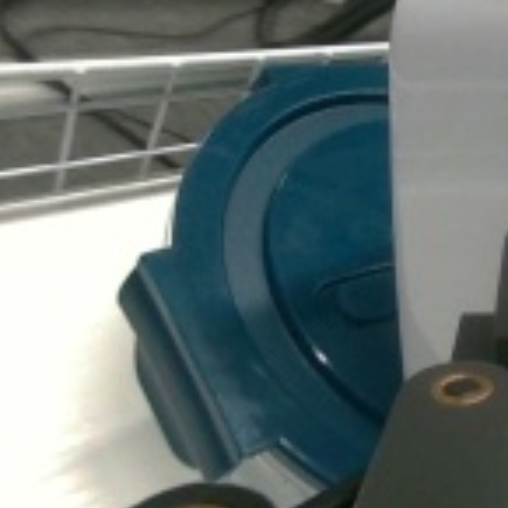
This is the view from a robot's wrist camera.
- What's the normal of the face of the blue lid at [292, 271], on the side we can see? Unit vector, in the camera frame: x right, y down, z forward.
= [0.26, -0.57, -0.78]
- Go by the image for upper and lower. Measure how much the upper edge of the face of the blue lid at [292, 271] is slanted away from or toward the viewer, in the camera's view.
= away from the viewer by 35°
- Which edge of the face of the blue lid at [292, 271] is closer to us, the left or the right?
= the left edge
